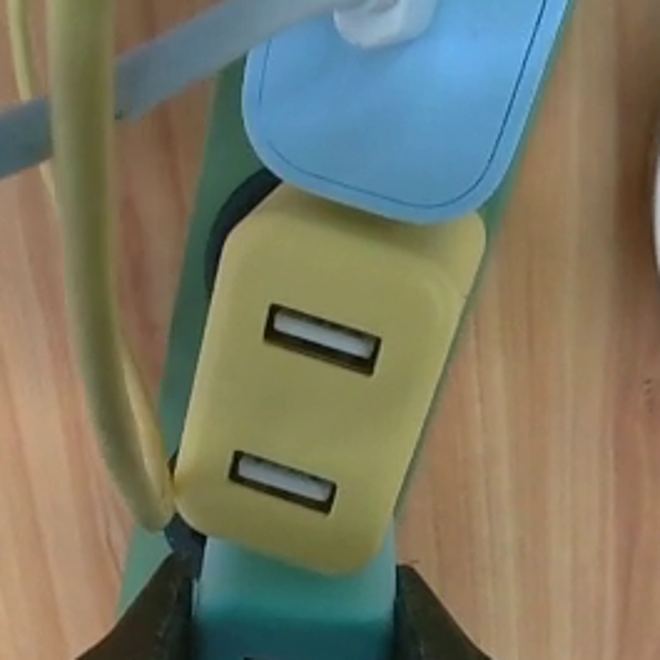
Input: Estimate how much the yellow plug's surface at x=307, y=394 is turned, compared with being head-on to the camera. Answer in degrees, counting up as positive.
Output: -21
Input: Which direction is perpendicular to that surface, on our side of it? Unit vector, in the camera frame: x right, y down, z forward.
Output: [-0.07, 0.29, -0.95]
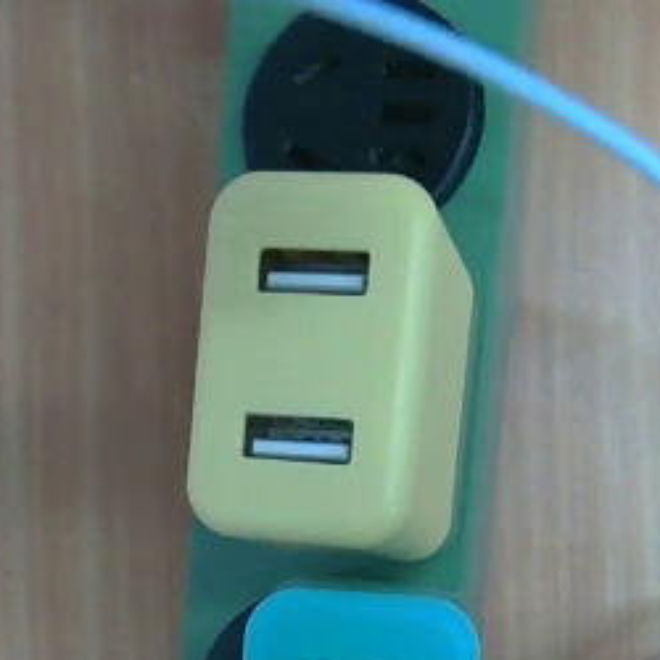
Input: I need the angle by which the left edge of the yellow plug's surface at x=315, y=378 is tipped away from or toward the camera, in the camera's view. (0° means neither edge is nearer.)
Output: 10° away
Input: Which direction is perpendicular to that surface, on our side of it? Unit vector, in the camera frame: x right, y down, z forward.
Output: [-0.15, -0.21, -0.97]
